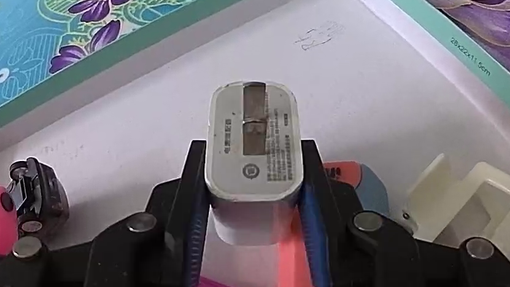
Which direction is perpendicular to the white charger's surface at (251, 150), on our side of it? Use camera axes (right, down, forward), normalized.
x=0.01, y=-0.48, z=-0.87
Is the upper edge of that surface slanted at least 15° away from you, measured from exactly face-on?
Yes.
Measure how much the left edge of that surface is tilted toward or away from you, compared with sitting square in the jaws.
Away from me by 1°.
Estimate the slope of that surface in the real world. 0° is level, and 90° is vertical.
12°.
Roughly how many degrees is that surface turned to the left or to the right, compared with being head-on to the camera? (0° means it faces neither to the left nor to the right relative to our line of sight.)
0°.
